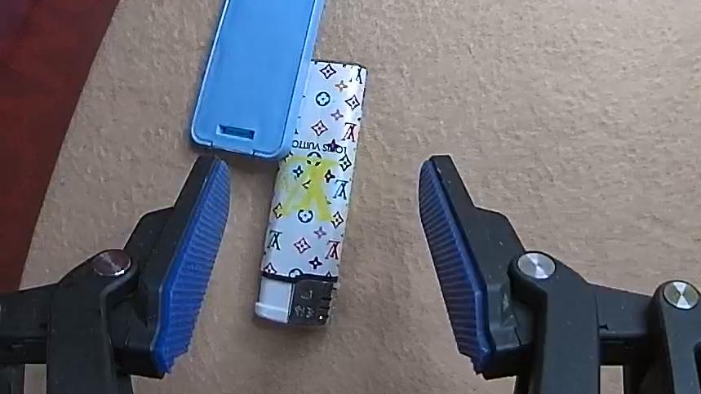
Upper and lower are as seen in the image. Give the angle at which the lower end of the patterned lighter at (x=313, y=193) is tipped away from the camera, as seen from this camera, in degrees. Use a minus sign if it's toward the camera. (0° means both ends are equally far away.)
-1
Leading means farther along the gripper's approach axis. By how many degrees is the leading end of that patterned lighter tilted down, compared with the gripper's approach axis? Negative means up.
-57
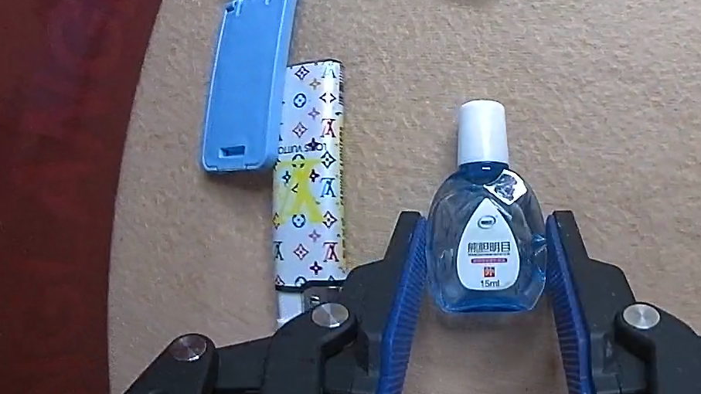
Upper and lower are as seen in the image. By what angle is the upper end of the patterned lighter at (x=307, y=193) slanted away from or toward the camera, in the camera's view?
5° away.
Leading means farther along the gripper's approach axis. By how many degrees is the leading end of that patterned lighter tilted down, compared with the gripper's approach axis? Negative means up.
-59
